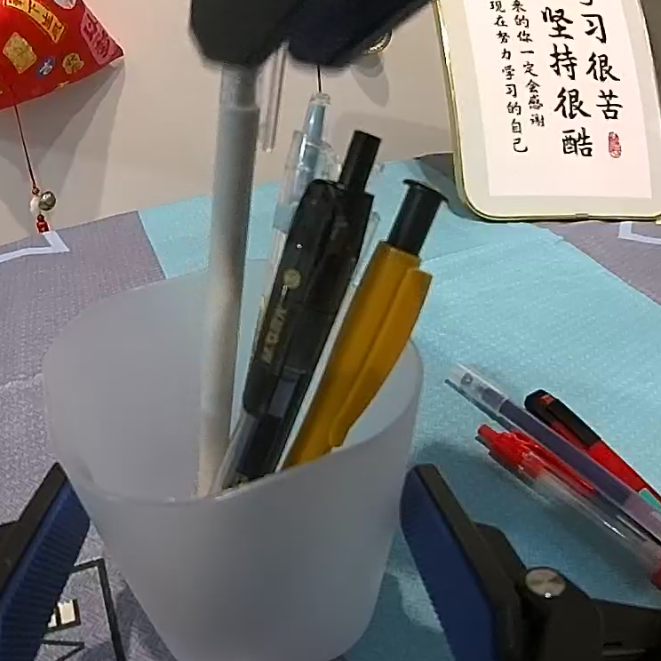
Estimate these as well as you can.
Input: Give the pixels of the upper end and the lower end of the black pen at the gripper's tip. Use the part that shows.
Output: x=359, y=130 and x=240, y=495
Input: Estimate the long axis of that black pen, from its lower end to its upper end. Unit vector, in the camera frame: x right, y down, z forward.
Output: [0.32, -0.91, -0.28]
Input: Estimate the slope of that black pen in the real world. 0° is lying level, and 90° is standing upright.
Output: 64 degrees
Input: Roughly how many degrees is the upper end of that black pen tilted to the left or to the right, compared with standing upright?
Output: right by 21 degrees
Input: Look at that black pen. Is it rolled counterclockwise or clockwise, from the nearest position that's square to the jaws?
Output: CW
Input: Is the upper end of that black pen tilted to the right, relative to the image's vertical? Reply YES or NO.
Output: YES
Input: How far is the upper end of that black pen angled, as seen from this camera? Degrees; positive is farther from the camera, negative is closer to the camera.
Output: -18
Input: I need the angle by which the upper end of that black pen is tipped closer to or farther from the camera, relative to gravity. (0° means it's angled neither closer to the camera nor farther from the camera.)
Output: farther by 17 degrees
